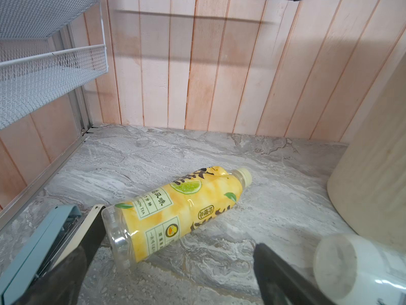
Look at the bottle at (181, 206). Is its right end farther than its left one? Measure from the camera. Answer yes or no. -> Yes.
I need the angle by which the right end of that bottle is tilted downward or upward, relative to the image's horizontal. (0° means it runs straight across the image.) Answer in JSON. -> {"direction": "up", "degrees": 28}
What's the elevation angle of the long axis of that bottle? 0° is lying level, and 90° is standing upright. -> 1°.
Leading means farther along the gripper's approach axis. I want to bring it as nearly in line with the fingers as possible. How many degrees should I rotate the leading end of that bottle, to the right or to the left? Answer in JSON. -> {"turn": "left", "degrees": 58}
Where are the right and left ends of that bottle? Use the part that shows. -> (248, 170) and (109, 244)
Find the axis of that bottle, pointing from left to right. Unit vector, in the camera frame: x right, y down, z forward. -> [0.74, -0.26, 0.62]
